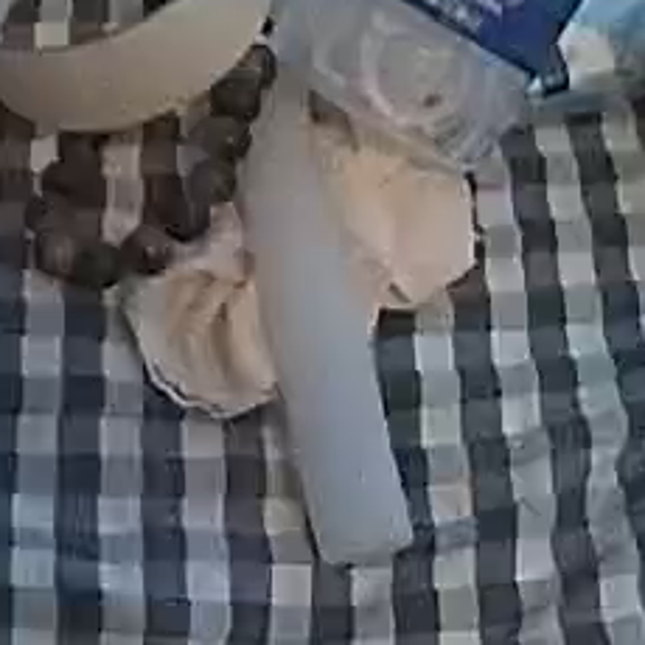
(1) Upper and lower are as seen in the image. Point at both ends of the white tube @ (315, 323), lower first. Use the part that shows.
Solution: (365, 560) and (266, 82)
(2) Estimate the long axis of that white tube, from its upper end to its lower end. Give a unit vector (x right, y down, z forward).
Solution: x=0.19, y=0.94, z=-0.30
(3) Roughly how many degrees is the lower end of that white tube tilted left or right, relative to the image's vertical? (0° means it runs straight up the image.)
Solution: Right by 12°.
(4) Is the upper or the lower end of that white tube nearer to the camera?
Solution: Lower.
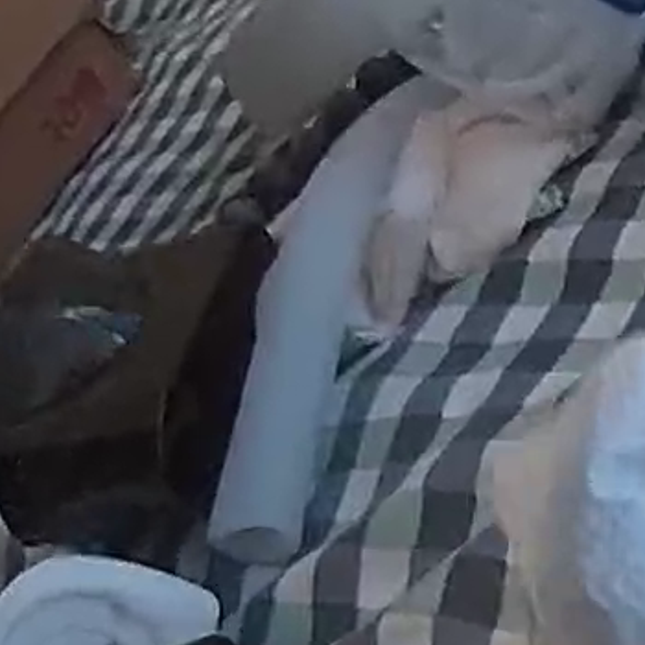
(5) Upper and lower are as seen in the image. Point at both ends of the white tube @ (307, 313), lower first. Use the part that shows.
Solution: (252, 565) and (388, 68)
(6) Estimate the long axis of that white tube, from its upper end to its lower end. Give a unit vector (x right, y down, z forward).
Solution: x=-0.20, y=0.81, z=-0.54
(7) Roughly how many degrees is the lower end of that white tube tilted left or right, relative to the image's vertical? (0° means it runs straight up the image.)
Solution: Left by 15°.
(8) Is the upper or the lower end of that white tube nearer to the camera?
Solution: Lower.
